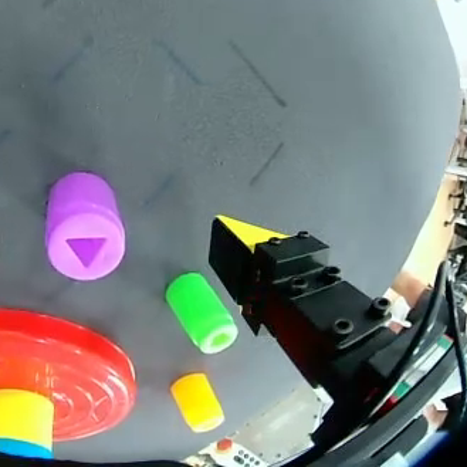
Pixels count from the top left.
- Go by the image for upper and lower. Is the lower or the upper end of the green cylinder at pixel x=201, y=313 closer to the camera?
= The lower end
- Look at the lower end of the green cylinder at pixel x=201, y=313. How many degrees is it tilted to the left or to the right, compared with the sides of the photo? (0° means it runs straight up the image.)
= To the right by 32°
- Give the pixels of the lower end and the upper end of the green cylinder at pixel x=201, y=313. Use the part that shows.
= x=224, y=348 and x=179, y=276
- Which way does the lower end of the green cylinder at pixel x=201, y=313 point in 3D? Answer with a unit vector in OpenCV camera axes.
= (0.52, 0.48, -0.70)
